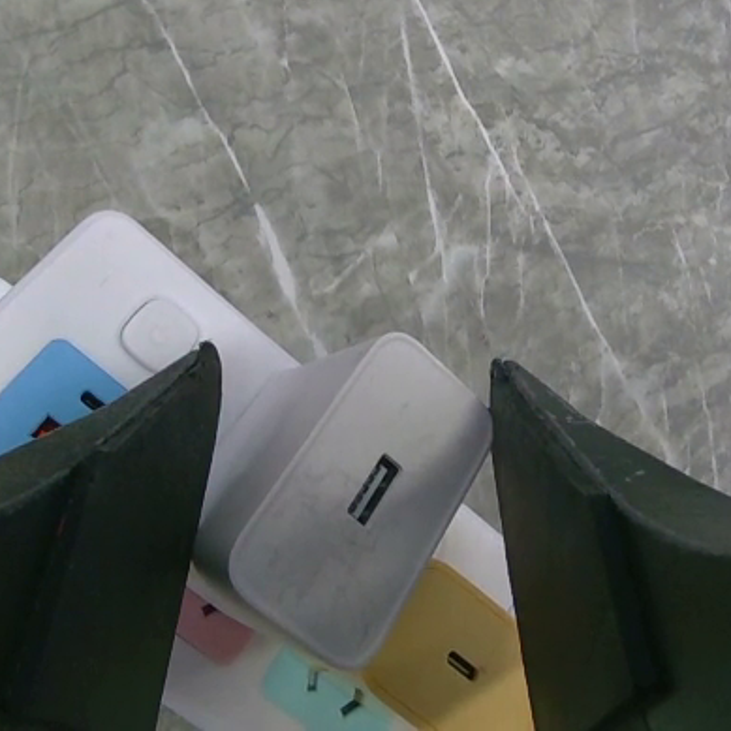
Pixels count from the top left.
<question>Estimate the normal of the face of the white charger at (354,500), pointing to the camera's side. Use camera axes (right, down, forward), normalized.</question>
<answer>[0.39, -0.10, -0.92]</answer>
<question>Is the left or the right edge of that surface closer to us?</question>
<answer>Left</answer>
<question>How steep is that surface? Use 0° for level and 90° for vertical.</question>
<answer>5°</answer>
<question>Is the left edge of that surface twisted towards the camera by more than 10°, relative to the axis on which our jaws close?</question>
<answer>Yes</answer>
